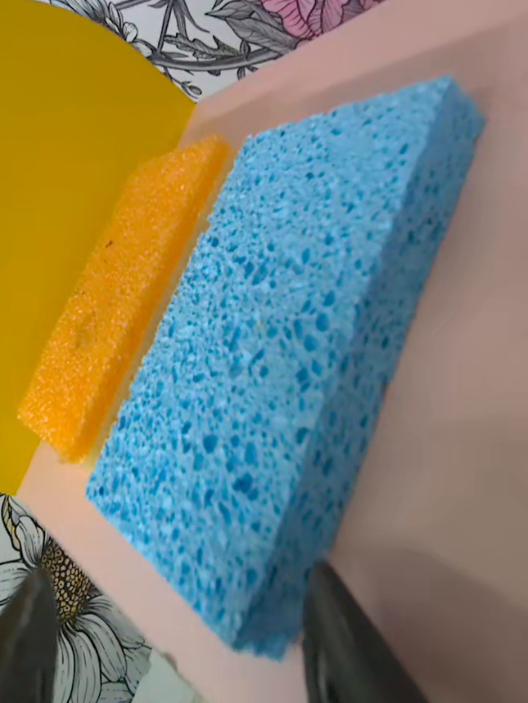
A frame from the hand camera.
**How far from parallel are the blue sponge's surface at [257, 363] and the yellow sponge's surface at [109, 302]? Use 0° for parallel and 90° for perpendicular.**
3 degrees

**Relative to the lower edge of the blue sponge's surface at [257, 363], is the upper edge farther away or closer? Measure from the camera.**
farther away

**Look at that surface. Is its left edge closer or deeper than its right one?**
deeper

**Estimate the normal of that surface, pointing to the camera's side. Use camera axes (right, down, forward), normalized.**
x=-0.64, y=-0.39, z=-0.66

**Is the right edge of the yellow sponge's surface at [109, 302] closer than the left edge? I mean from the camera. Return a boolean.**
true

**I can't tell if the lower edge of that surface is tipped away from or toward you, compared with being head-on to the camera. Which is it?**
toward

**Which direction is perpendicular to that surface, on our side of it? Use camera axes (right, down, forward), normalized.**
x=-0.68, y=-0.38, z=-0.62

